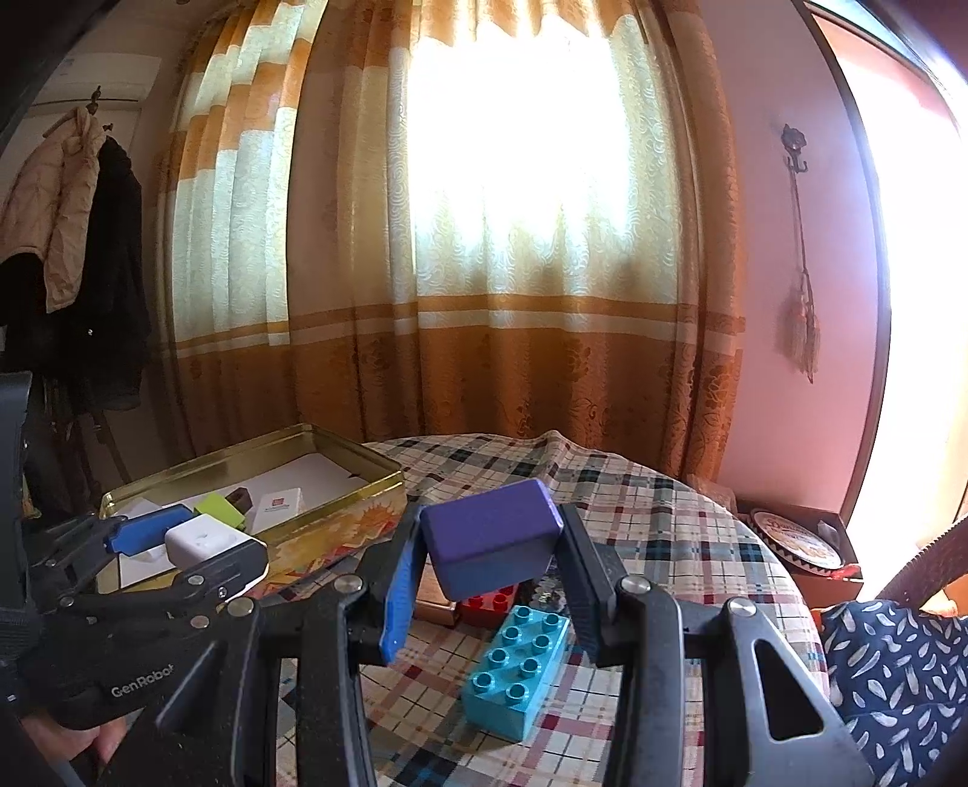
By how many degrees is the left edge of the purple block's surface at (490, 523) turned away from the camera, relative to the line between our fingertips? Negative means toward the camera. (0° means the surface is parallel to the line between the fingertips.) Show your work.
Normal (right, down, forward): x=-0.03, y=-0.79, z=-0.62
Line between the fingertips: x=1.00, y=0.00, z=-0.01
Result: 2

